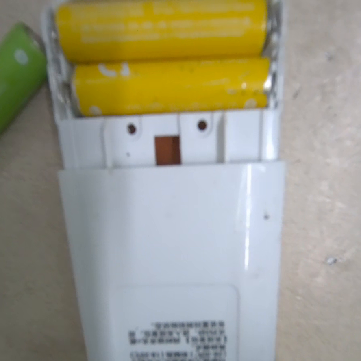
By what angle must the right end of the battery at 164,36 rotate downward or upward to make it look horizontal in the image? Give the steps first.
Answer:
Ends: right 267,35; left 58,37
Result: Turn it 1° down.
